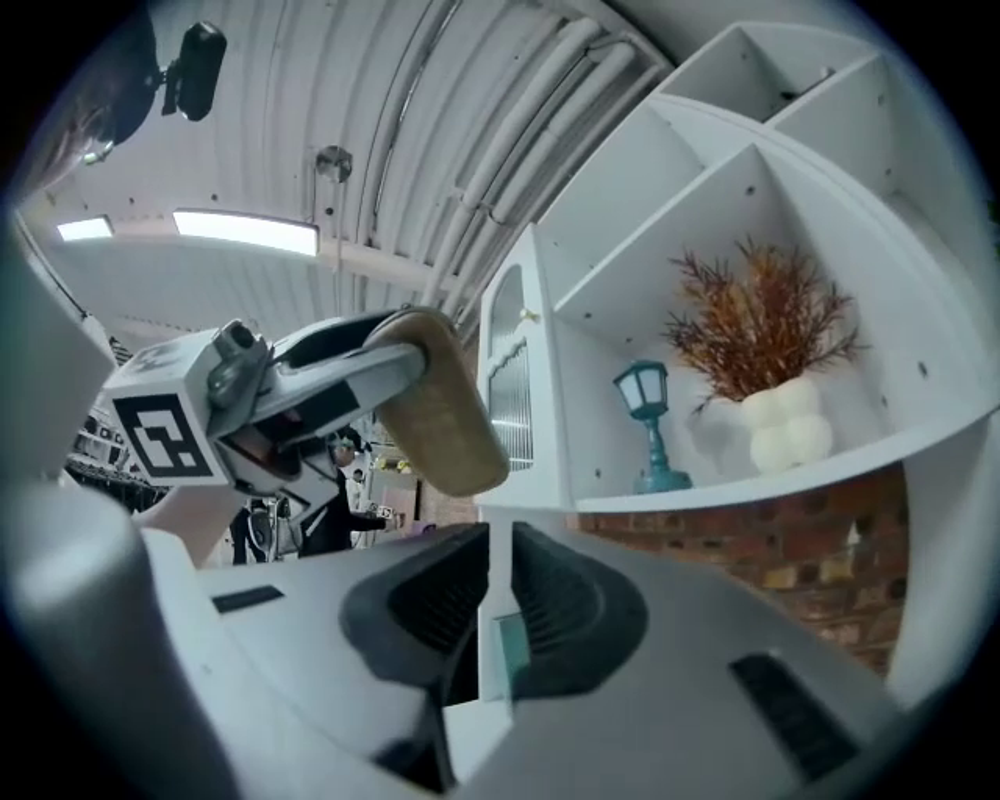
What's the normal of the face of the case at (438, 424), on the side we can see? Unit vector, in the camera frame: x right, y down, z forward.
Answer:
x=0.12, y=0.46, z=-0.88
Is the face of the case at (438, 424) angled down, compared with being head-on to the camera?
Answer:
yep
